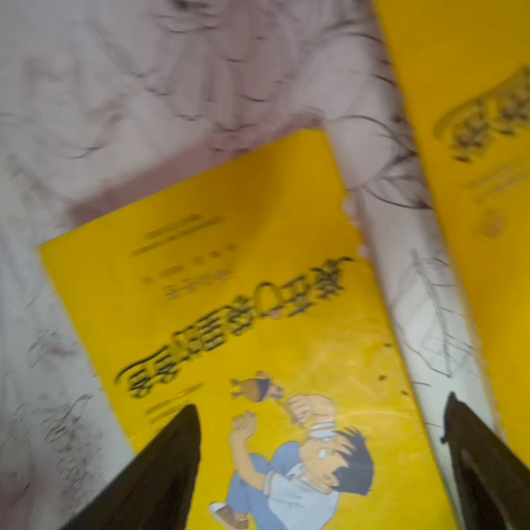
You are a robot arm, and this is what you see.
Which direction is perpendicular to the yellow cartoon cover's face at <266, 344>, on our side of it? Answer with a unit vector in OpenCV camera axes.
x=-0.28, y=0.30, z=-0.91
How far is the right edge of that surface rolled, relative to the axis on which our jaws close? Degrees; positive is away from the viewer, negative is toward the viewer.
-7
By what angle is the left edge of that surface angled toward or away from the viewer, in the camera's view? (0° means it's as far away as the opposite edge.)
away by 18°
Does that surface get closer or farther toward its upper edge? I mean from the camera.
closer
